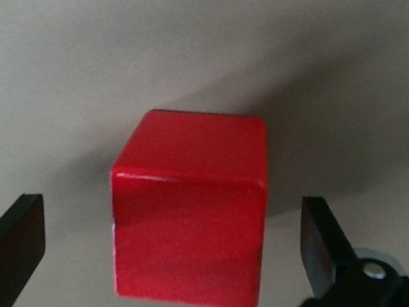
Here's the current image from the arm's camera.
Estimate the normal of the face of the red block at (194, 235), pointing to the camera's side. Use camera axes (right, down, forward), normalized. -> x=-0.11, y=0.46, z=-0.88
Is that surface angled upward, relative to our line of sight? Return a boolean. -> false
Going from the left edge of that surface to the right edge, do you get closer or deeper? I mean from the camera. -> closer
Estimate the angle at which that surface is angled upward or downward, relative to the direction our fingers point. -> 8 degrees down
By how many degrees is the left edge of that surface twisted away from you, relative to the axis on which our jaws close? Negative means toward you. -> 7
